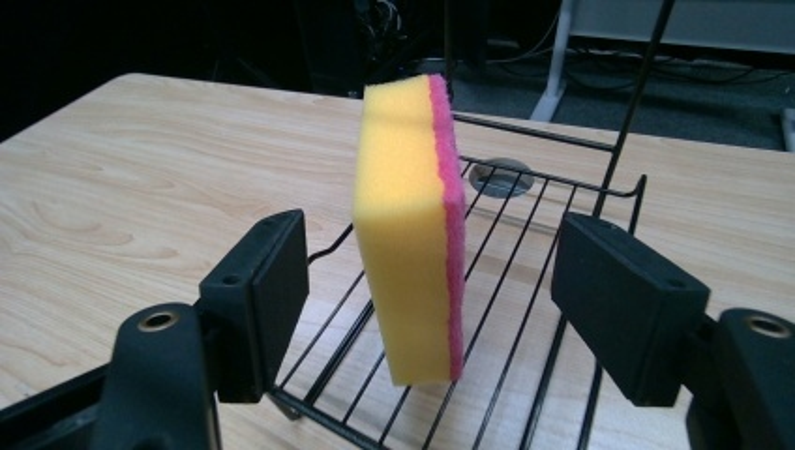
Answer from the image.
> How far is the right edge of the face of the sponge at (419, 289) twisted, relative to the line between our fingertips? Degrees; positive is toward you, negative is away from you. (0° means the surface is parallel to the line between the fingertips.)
-1
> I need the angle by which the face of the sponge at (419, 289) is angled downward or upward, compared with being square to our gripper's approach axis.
27° downward.
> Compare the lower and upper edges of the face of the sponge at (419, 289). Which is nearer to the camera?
The upper edge.
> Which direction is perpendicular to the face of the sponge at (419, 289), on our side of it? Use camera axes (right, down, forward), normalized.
(0.02, 0.70, -0.71)
